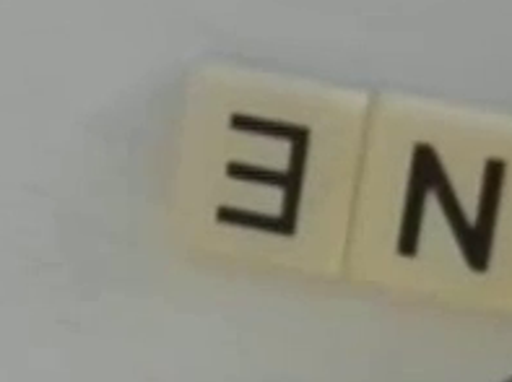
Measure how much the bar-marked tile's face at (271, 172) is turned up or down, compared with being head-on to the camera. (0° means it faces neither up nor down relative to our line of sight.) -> 16 degrees down
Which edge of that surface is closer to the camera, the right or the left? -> right
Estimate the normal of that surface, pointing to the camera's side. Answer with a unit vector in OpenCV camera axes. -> x=-0.29, y=0.28, z=-0.92
